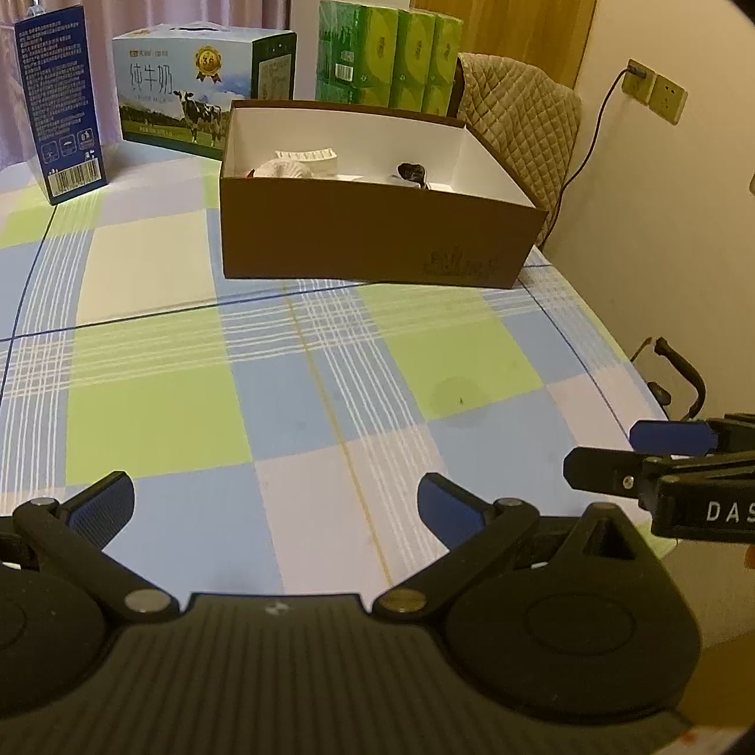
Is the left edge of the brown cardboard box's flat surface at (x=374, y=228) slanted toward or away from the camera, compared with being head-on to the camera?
Toward

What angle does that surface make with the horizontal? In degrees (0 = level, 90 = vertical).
89°

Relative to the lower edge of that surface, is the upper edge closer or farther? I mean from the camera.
Closer

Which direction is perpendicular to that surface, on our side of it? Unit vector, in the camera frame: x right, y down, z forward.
x=0.17, y=0.82, z=-0.55

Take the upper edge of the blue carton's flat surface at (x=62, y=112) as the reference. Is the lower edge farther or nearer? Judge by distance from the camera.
Farther

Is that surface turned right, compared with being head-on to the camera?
Yes

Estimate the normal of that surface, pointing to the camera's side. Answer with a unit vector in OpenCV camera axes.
x=0.68, y=0.67, z=-0.29

